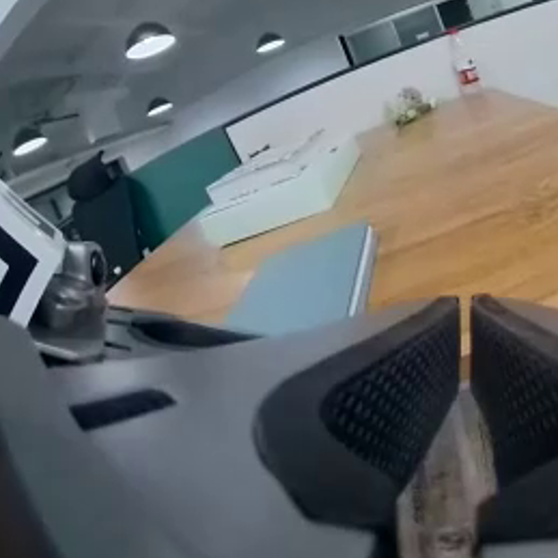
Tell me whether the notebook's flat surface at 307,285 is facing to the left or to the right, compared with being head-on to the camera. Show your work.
Normal (right, down, forward): (-0.52, -0.75, -0.40)
Result: left
